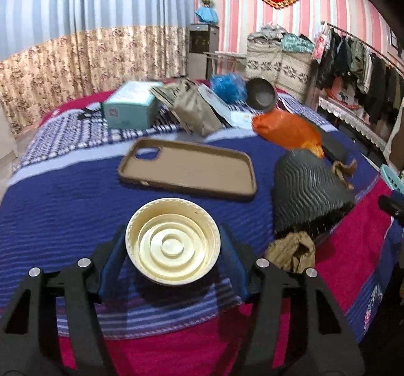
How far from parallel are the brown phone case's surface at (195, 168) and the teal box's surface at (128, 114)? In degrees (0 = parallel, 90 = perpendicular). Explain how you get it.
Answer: Normal (right, down, forward): (0.11, -0.68, -0.72)
Other normal: (-0.04, 0.70, -0.72)
Result: 88°
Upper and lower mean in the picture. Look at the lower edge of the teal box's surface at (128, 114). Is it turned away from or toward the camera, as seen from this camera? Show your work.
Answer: Normal (right, down, forward): (-0.04, 0.70, -0.72)
Result: away from the camera
